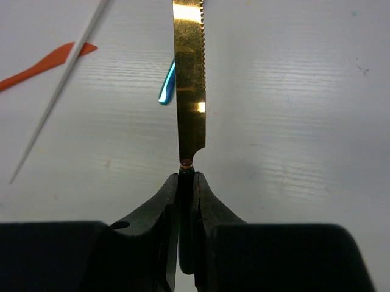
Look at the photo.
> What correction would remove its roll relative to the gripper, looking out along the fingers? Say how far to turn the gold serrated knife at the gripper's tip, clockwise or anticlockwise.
0°
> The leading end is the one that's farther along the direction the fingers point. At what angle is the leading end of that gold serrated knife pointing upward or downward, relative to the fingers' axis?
upward by 68°
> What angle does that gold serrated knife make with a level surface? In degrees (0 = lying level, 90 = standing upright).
17°
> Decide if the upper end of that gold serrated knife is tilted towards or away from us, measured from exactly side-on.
towards us
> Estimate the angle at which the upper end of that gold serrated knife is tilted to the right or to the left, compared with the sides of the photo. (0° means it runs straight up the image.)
to the left by 2°
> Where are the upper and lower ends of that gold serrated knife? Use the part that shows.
(x=188, y=0) and (x=193, y=168)
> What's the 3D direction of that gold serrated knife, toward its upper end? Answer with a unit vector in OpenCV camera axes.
x=-0.02, y=-0.89, z=-0.46
